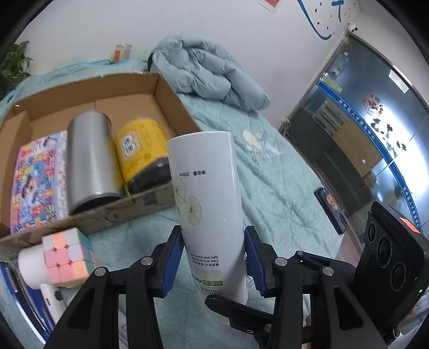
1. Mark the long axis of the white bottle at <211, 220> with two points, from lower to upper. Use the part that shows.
<224, 307> and <198, 132>
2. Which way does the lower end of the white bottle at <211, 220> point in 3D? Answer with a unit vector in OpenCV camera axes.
(0.13, 0.99, 0.02)
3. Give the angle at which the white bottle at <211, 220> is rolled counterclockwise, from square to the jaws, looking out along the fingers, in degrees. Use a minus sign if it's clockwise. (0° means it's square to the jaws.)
8
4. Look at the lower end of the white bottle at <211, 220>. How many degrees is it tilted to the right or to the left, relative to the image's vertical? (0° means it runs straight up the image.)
To the right by 8°
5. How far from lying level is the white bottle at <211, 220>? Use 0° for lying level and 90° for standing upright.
34°
